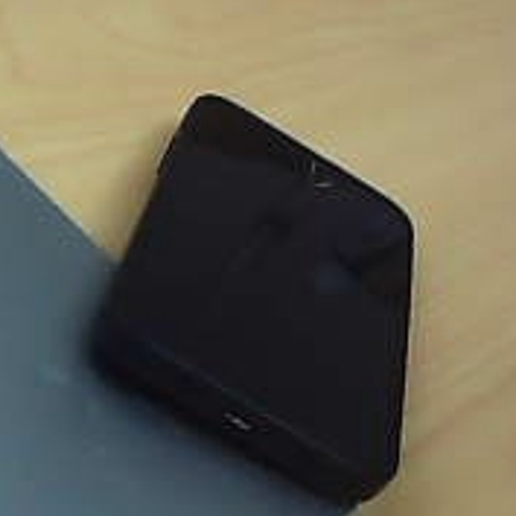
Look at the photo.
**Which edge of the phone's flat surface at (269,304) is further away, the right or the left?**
Right.

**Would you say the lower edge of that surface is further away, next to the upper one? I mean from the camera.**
Nope.

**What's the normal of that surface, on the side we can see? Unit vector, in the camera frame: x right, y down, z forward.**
(0.52, -0.75, -0.42)

